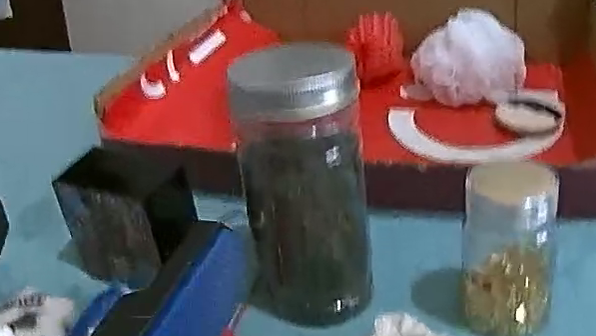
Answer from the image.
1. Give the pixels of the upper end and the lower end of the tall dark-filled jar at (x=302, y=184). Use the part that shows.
(x=292, y=44) and (x=318, y=324)
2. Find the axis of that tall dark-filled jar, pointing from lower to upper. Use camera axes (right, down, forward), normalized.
[-0.07, -0.88, -0.46]
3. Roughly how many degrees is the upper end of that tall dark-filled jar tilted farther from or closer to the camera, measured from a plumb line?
2° farther from the camera
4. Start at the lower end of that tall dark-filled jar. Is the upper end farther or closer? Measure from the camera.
Closer
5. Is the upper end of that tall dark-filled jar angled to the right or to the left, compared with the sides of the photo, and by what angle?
5° to the left
